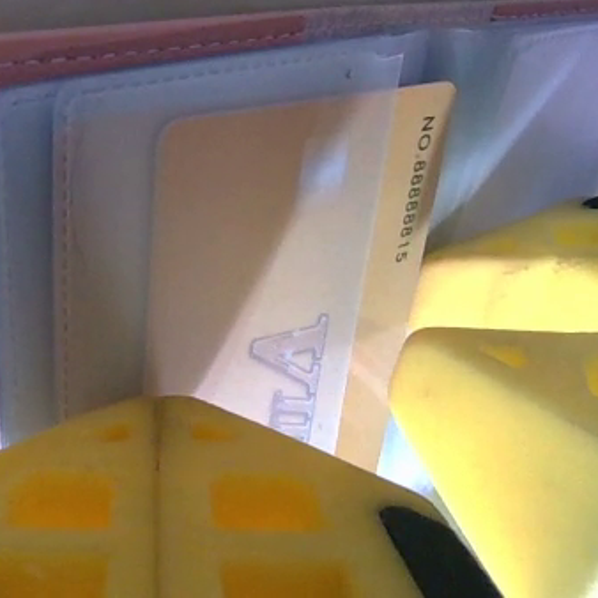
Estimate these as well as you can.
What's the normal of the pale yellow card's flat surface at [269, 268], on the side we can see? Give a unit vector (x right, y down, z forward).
(0.65, 0.44, -0.62)
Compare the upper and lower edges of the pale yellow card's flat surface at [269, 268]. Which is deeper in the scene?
The lower edge.
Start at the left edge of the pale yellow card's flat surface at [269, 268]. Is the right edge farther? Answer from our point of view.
Yes.
